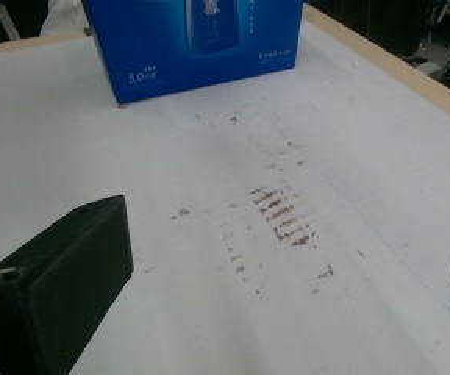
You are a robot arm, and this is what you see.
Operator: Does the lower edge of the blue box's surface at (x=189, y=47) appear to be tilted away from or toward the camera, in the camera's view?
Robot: away from the camera
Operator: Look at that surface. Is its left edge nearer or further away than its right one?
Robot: nearer
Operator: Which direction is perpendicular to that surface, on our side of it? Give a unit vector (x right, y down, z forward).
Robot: [0.37, 0.66, -0.65]
